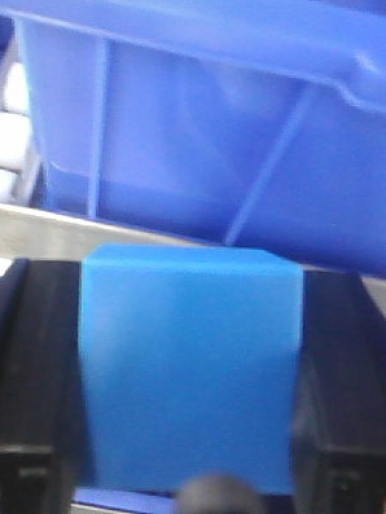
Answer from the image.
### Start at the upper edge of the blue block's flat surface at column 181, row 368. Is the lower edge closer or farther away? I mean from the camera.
farther away

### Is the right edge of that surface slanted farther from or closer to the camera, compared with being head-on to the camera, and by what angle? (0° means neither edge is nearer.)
farther from the camera by 3 deg

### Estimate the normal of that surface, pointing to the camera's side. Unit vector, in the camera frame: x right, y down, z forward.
x=0.06, y=0.28, z=-0.96

